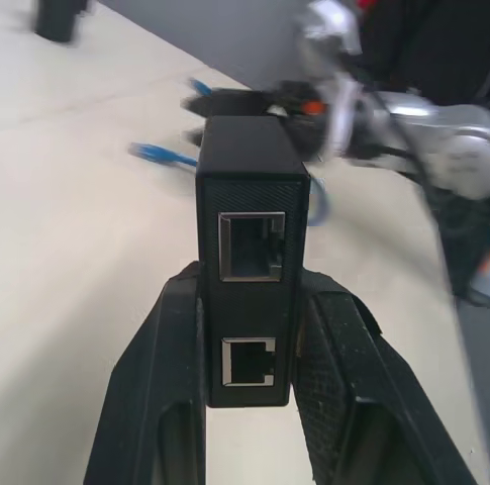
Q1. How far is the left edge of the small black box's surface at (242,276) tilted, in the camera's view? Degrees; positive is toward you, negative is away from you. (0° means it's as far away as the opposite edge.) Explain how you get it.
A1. Normal (right, down, forward): x=0.06, y=0.32, z=-0.95
Result: 3

